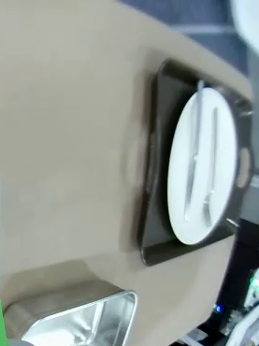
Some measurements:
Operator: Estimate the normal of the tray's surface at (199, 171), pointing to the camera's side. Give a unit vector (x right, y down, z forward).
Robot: [0.77, 0.18, -0.62]
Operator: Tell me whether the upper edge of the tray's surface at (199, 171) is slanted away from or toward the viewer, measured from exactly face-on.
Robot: Toward the viewer
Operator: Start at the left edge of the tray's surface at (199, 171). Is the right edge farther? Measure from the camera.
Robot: Yes
